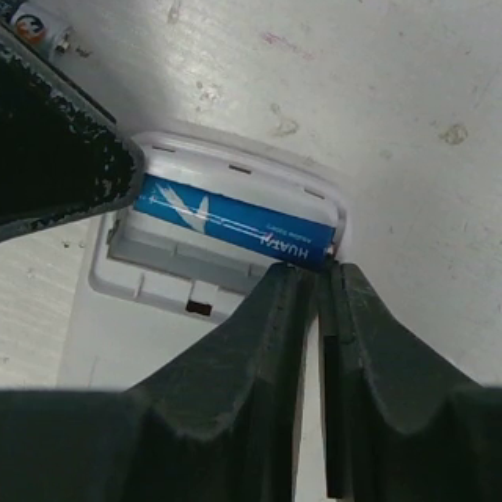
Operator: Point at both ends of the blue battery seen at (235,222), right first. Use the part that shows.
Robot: (329,252) and (138,191)
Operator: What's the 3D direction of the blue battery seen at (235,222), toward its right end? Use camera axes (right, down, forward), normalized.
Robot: x=0.95, y=0.30, z=-0.03
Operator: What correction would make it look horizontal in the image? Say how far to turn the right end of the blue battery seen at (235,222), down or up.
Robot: Turn it up by 18 degrees
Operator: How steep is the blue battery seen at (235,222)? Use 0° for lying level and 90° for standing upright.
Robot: 4 degrees
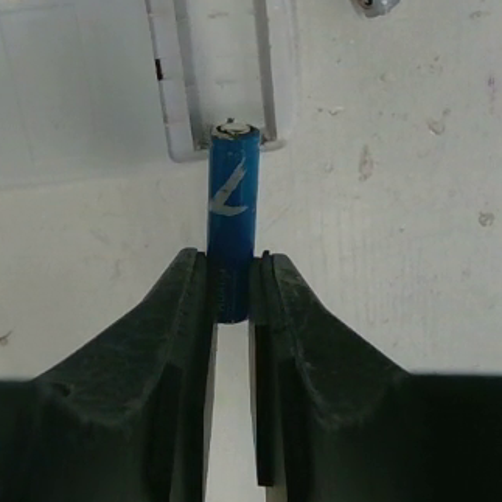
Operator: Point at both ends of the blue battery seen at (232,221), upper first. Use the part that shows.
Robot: (237,122) and (226,322)
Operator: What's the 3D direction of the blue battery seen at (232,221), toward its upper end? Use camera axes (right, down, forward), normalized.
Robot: x=0.06, y=-0.93, z=-0.36
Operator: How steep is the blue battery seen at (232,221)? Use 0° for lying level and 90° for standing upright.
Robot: 9 degrees
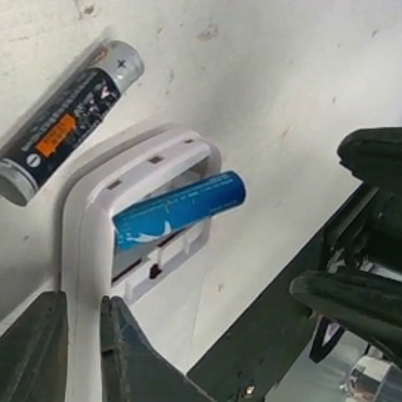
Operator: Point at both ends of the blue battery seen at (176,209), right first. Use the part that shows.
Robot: (243,183) and (111,235)
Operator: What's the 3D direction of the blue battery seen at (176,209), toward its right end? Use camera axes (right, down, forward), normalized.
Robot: x=0.73, y=-0.29, z=0.62
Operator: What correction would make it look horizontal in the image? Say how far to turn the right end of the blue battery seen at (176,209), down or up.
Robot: Turn it down by 22 degrees
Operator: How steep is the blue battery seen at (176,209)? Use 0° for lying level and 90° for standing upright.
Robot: 16 degrees
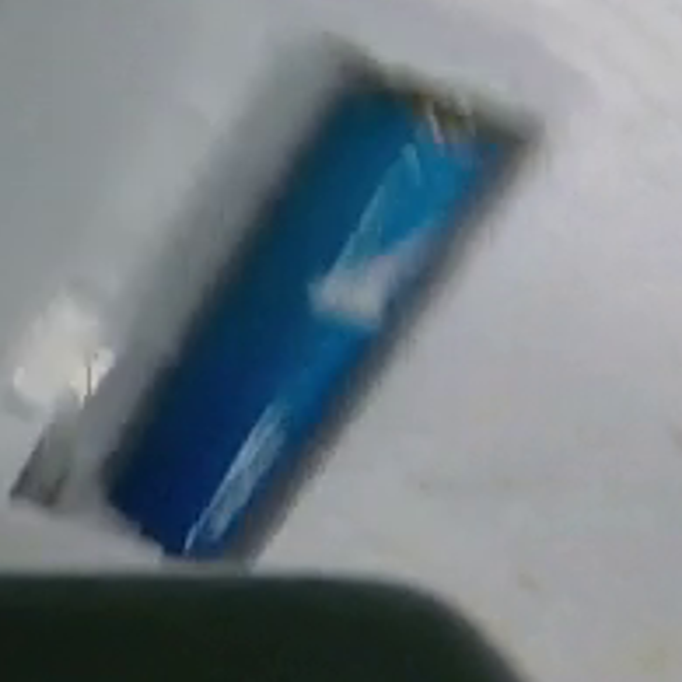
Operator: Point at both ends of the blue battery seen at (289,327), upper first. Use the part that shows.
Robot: (429,98) and (155,543)
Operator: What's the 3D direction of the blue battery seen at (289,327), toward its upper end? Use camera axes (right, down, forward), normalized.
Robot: x=0.48, y=-0.87, z=-0.14
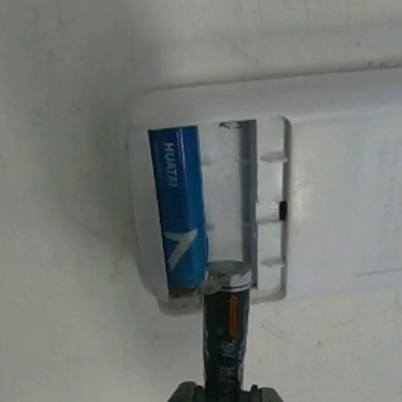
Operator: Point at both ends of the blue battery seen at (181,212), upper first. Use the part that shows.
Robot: (173,128) and (189,293)
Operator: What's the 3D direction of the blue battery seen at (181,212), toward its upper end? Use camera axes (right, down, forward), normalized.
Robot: x=-0.06, y=-0.83, z=-0.55
